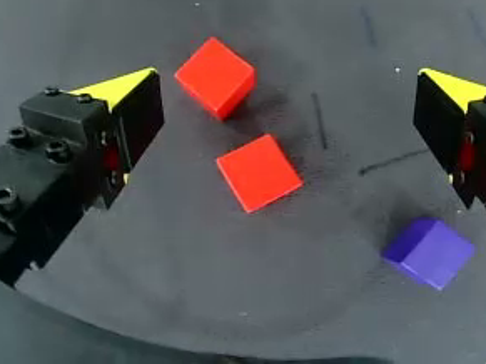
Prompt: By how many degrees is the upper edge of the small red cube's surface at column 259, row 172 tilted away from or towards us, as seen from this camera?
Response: away by 4 degrees

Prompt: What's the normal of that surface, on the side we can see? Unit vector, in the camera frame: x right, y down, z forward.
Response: (-0.05, -0.03, -1.00)

